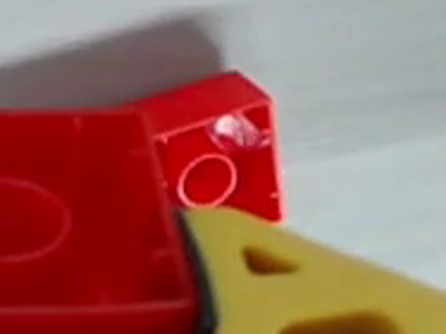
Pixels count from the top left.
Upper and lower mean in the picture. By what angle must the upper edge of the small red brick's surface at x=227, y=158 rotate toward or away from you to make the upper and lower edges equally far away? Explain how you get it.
Normal (right, down, forward): x=0.41, y=0.42, z=-0.81
Result: turn it 27° away from me
